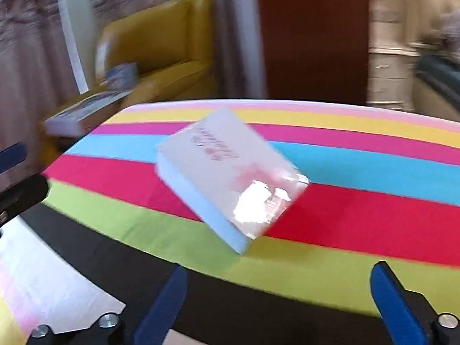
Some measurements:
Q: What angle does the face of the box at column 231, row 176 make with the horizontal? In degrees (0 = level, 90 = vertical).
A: 32°
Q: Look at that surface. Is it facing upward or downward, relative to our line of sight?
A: Up
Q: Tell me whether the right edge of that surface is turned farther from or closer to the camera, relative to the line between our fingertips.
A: Farther
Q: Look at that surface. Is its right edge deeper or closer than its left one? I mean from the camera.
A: Deeper
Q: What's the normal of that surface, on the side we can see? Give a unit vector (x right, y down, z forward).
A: [0.18, -0.53, -0.83]
